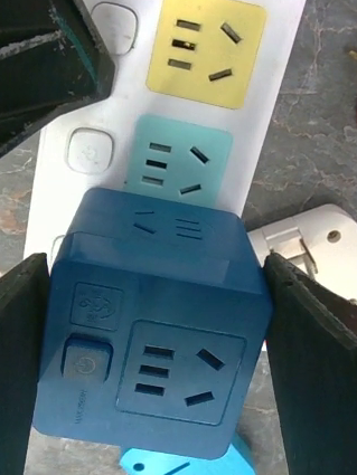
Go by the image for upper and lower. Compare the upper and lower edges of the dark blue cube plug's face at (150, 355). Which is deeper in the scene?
lower
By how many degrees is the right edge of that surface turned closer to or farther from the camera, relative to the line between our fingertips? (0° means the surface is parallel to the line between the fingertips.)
2 degrees farther
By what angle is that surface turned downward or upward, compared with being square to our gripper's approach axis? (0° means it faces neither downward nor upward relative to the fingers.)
35 degrees up
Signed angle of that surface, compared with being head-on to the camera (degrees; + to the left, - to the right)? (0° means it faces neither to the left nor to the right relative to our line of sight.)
-1
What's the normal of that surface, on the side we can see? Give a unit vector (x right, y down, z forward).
[0.07, 0.32, -0.94]
